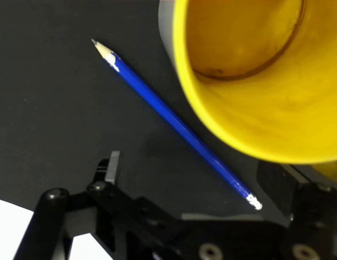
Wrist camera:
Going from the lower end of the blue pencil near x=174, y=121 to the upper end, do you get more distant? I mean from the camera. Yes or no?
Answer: No.
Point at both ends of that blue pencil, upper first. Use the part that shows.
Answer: x=92, y=39 and x=261, y=208
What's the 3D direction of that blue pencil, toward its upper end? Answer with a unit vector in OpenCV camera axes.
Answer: x=-0.66, y=-0.65, z=-0.38
